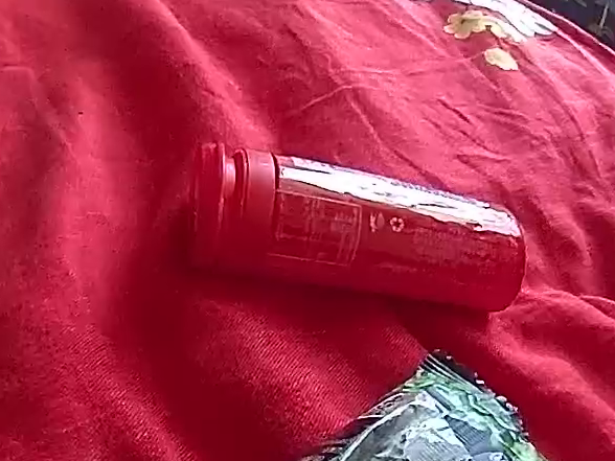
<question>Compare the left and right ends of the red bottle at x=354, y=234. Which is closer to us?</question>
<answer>The left end</answer>
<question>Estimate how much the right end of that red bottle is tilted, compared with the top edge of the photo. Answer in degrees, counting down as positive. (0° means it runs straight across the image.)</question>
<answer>11</answer>
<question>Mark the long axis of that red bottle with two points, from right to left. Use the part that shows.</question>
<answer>x=526, y=271 and x=182, y=204</answer>
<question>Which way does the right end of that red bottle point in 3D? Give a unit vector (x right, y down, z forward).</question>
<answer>[0.94, 0.18, 0.31]</answer>
